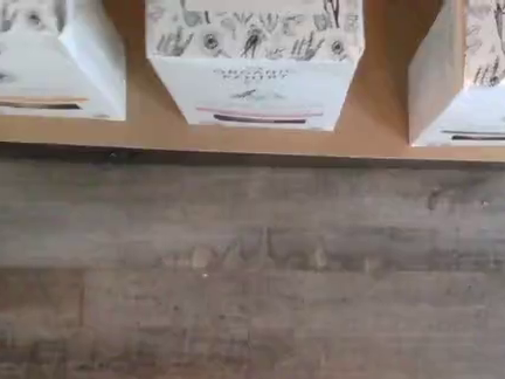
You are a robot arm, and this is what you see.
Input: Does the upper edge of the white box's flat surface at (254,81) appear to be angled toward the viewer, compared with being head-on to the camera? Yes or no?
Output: yes
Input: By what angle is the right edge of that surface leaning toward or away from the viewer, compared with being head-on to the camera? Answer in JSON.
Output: {"direction": "toward", "degrees": 4}
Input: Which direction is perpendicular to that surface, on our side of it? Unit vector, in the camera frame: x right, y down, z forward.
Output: [-0.02, 0.99, -0.14]
